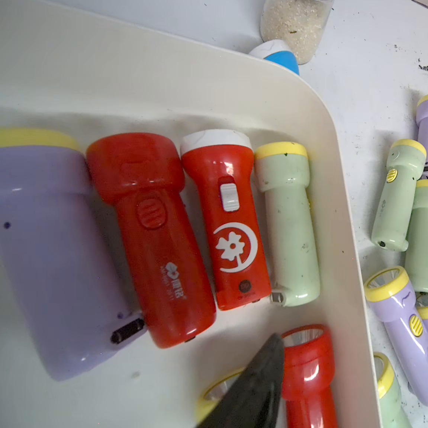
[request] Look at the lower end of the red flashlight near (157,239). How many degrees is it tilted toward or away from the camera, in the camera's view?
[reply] Toward the camera by 8°.
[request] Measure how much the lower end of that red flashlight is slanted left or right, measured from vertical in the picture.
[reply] Right by 16°.
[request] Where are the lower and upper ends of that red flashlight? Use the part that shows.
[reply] (187,341) and (126,133)
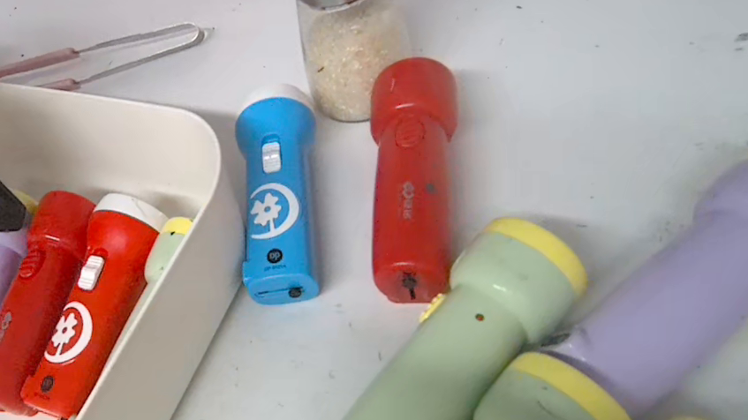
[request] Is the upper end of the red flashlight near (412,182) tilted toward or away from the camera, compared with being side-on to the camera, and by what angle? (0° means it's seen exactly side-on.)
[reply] Away from the camera by 39°.
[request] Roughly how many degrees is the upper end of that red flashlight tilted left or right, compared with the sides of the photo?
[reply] Right by 2°.
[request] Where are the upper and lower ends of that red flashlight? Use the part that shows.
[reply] (416,58) and (408,302)
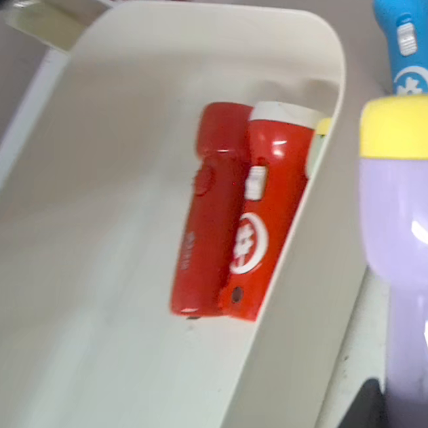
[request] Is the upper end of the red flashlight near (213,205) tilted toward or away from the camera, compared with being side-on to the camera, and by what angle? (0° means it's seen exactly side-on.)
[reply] Away from the camera by 7°.
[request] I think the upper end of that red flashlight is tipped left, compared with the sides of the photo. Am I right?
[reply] No.
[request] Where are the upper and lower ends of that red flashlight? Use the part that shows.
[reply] (231,102) and (193,317)
